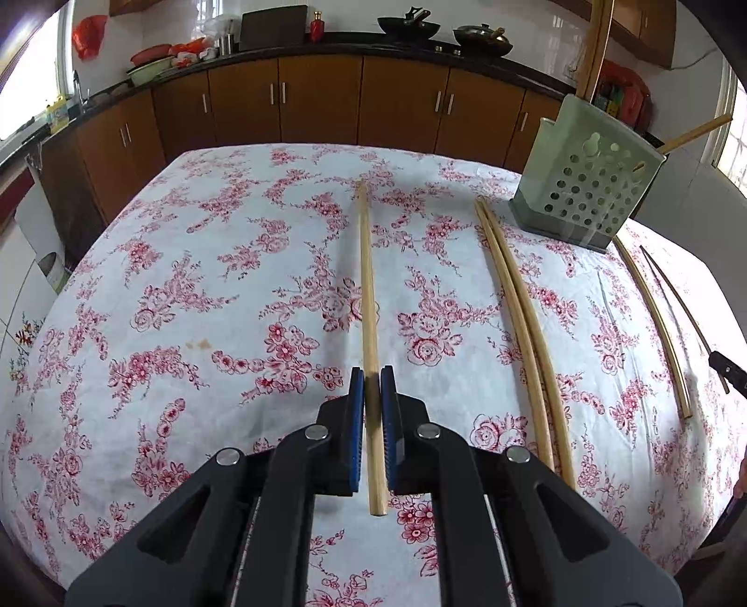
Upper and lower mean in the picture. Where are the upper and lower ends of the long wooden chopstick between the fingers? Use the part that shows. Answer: <362, 181> and <379, 516>
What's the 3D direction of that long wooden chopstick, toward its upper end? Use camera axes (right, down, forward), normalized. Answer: (-0.05, -0.75, 0.66)
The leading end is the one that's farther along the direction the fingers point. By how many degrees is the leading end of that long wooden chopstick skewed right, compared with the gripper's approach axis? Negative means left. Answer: -3
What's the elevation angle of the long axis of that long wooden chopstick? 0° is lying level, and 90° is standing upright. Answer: 4 degrees
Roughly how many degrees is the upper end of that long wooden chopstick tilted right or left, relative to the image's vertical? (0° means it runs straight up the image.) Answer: left by 3 degrees
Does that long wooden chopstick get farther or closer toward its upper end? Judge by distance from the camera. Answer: farther
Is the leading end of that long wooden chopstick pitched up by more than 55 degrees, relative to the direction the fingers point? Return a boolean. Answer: false
